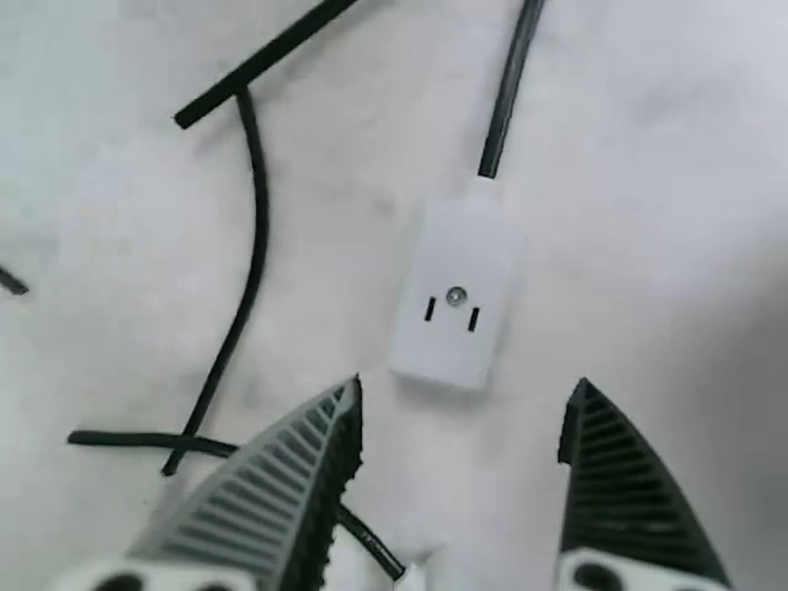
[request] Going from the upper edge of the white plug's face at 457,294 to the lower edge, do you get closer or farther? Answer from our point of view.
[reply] Farther.
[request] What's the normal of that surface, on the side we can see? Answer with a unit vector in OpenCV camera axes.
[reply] [-0.10, 0.22, -0.97]
